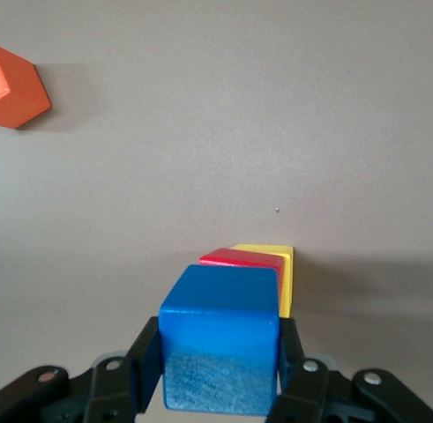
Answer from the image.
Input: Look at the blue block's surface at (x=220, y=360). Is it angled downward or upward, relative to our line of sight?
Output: down
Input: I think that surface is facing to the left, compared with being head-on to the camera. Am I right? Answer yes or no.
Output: yes
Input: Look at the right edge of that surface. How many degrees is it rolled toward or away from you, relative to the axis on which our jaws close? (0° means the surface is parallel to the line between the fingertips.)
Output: toward by 3 degrees
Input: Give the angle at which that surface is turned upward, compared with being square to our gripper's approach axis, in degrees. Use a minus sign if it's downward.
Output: -1
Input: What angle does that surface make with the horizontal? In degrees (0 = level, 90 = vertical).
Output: 10 degrees
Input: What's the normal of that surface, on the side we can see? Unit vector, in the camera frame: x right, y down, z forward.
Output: x=-0.14, y=0.13, z=-0.98
